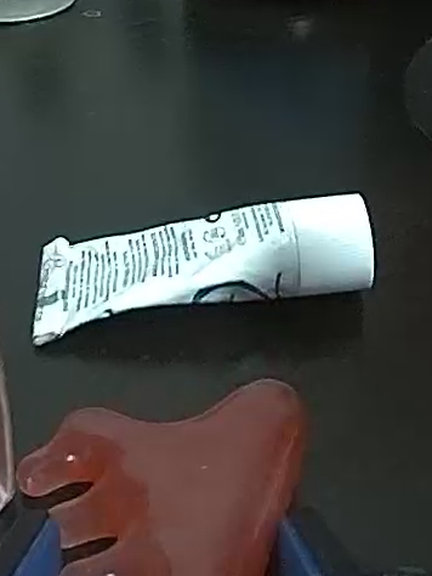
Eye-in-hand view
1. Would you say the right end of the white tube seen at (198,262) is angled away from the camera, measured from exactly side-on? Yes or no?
No.
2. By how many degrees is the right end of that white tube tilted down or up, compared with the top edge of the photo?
9 degrees up.
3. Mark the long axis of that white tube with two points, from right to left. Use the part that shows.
(373,234) and (23,290)
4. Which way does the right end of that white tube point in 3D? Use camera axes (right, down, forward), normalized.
x=0.98, y=-0.15, z=-0.14
